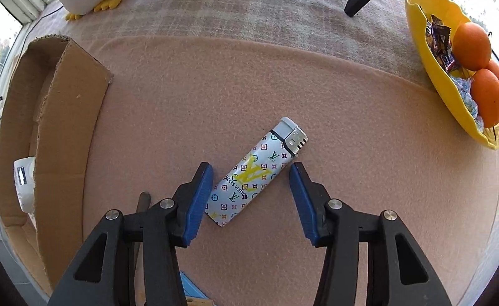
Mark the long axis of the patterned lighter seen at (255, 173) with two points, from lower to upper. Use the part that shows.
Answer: (210, 217) and (298, 125)
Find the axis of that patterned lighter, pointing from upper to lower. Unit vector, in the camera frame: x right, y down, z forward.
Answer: x=-0.69, y=0.73, z=-0.04
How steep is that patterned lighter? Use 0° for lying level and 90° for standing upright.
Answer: 0°
